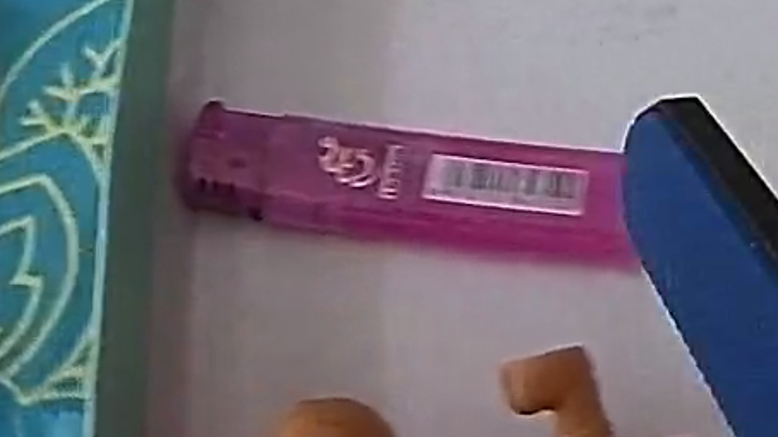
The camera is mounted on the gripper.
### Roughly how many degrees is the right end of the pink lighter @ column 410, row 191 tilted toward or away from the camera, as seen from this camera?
Toward the camera by 6 degrees

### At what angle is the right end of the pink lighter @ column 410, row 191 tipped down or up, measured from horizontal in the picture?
Down by 6 degrees

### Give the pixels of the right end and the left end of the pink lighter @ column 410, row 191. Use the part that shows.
column 644, row 210 and column 177, row 160

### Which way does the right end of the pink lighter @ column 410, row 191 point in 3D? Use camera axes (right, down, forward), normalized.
(0.98, 0.13, -0.12)

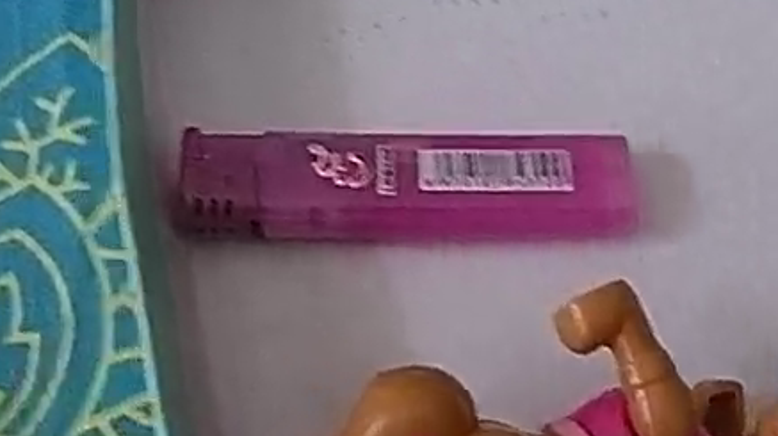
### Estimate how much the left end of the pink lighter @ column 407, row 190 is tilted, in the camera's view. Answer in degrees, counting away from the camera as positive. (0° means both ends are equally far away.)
-3

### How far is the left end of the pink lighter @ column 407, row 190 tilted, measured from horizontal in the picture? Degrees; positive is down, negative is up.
-1

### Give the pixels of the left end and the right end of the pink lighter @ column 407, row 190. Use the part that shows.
column 178, row 181 and column 636, row 192

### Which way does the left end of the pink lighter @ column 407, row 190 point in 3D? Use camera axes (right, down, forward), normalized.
(-1.00, -0.03, -0.04)

